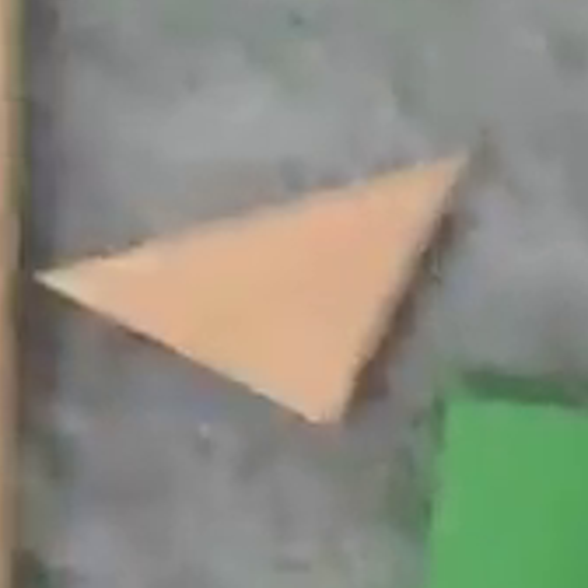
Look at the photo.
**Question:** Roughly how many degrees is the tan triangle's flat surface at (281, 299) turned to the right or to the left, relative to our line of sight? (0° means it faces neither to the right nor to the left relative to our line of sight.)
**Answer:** to the left by 3 deg

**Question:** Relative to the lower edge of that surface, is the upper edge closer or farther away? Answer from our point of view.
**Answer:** farther away

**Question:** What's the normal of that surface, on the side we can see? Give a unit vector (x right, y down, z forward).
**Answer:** x=-0.04, y=-0.19, z=-0.98

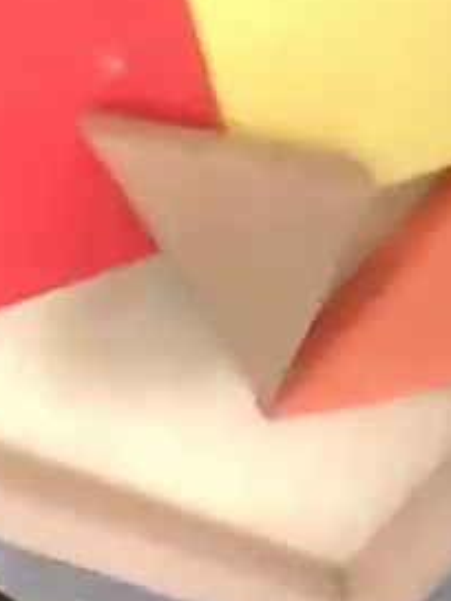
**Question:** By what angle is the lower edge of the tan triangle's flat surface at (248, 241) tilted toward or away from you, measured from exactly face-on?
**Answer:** away from me by 31 deg

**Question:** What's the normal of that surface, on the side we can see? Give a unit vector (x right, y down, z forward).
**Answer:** x=0.10, y=0.56, z=-0.82

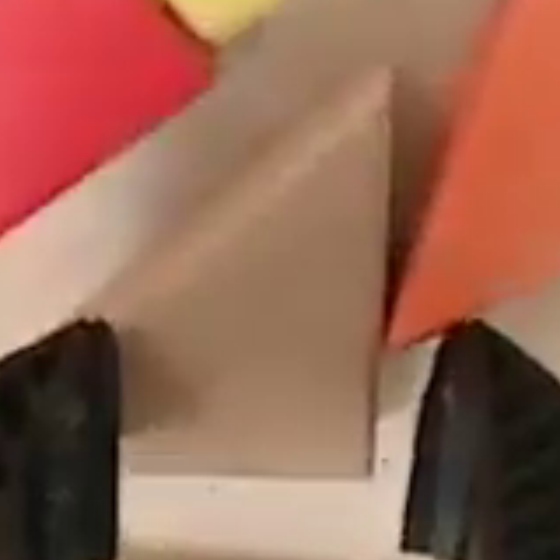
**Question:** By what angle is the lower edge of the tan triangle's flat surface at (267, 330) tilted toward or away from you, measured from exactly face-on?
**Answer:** away from me by 30 deg

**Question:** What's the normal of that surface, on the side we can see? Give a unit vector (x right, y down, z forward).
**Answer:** x=-0.05, y=0.47, z=-0.88

